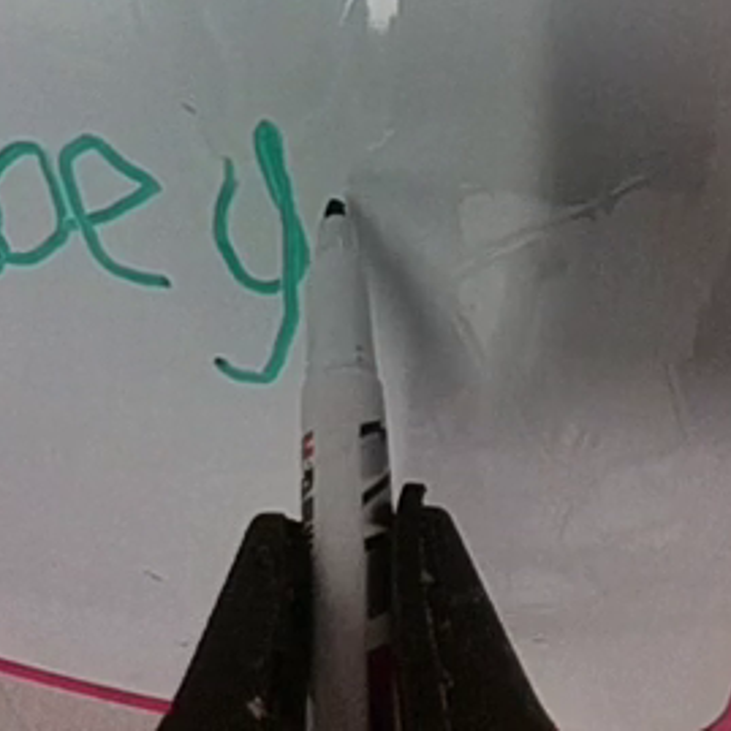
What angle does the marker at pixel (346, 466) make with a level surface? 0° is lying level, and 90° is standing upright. 33 deg
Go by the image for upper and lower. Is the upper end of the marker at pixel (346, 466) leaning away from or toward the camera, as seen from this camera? Away
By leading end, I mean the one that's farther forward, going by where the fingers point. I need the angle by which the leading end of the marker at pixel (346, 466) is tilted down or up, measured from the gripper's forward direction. Down by 5 deg
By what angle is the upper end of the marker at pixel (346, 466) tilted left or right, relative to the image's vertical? Left by 2 deg
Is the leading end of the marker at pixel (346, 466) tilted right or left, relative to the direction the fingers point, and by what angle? Left by 1 deg
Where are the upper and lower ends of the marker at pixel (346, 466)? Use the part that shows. (336, 202) and (357, 730)
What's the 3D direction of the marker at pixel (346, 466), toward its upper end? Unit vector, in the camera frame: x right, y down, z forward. [-0.04, -0.63, 0.78]
